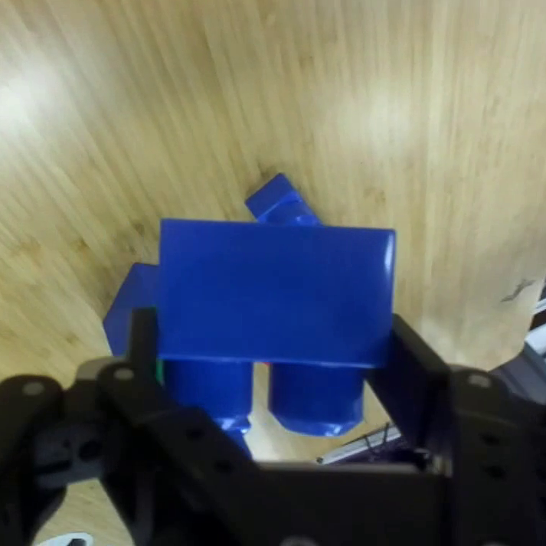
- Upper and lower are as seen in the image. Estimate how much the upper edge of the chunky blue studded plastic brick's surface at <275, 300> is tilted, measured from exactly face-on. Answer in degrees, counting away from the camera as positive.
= -3
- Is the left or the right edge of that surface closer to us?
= Left
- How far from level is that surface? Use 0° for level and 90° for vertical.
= 50°
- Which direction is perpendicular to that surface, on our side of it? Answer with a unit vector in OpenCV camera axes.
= (0.21, 0.01, -0.98)
